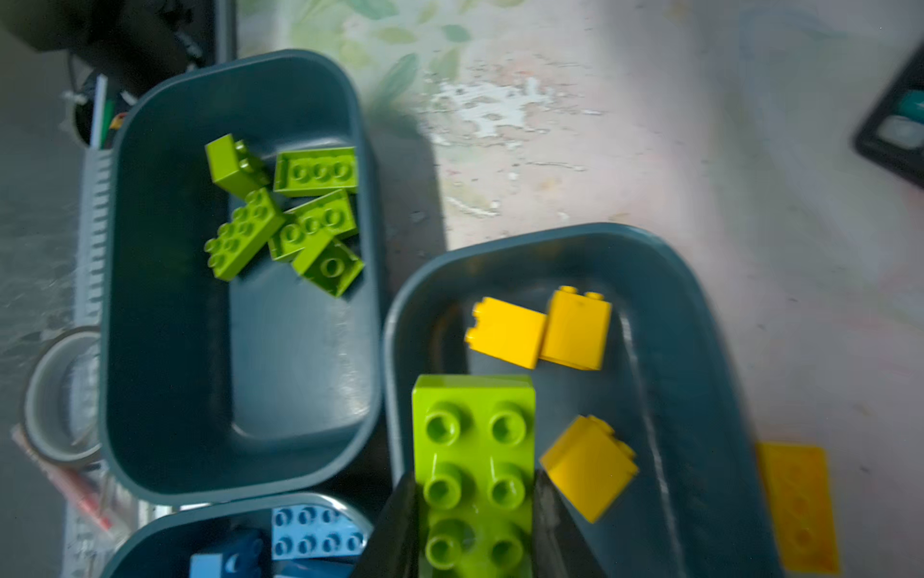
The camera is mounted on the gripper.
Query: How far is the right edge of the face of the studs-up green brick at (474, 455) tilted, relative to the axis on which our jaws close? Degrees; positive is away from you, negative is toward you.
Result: 0
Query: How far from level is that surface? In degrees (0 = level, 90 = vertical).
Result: 11°
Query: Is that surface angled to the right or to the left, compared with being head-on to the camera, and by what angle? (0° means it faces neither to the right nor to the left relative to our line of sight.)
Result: right by 2°
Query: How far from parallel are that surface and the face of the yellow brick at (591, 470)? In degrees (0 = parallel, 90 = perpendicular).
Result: 12°
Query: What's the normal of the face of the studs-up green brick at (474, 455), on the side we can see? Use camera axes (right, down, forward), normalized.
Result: (0.00, -0.05, -1.00)
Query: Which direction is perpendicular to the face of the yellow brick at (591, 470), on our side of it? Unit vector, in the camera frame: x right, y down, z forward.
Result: (-0.12, -0.21, -0.97)
